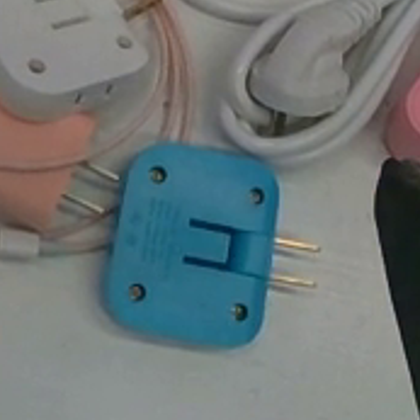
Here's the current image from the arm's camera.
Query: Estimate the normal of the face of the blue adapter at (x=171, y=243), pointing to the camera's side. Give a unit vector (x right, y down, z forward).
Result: [0.28, -0.09, -0.96]
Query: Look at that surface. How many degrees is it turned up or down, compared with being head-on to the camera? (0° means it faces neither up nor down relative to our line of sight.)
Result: 3 deg up
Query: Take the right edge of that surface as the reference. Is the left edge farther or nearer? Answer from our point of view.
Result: Nearer
